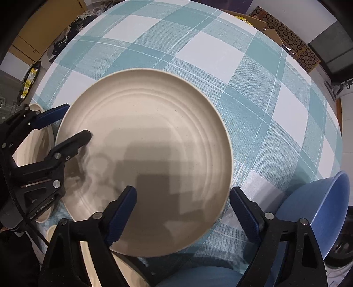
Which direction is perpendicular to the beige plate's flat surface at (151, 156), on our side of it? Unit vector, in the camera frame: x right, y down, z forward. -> x=0.01, y=-0.09, z=-1.00
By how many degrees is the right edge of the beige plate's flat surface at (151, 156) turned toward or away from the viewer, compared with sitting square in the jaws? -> Away from the viewer by 3 degrees.
